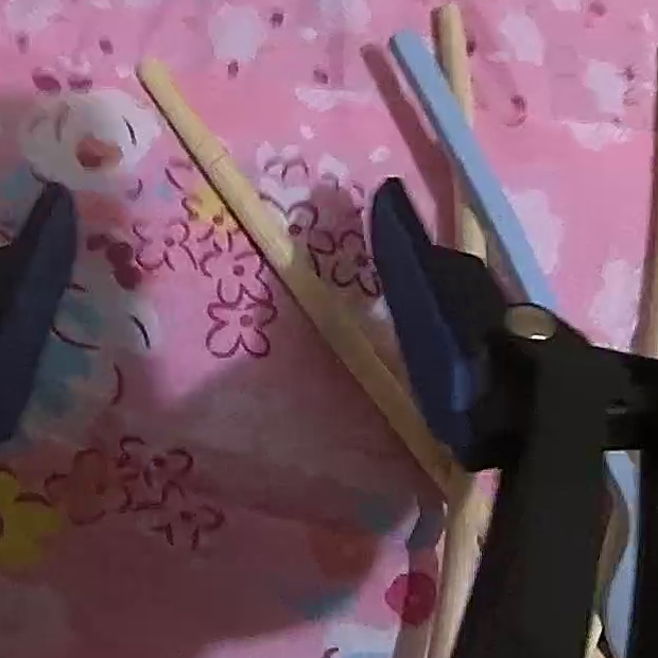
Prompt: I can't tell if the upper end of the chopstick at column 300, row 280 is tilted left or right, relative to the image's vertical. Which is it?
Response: left

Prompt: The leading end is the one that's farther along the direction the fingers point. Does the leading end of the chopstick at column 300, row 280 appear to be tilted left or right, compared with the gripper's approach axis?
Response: left

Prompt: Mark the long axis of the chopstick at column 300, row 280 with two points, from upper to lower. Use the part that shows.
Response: column 143, row 60 and column 462, row 491

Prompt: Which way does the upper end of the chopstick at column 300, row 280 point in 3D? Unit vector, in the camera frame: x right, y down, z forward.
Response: [-0.59, -0.81, 0.01]

